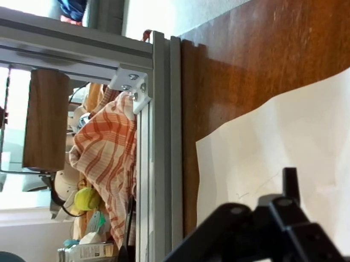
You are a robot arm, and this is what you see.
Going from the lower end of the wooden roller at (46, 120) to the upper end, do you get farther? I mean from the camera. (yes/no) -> yes
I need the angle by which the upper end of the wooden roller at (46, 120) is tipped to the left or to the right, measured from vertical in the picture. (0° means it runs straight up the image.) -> to the right by 5 degrees
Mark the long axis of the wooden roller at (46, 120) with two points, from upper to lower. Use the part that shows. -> (50, 70) and (41, 171)
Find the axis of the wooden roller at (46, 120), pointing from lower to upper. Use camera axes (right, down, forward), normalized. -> (0.05, -0.98, 0.18)
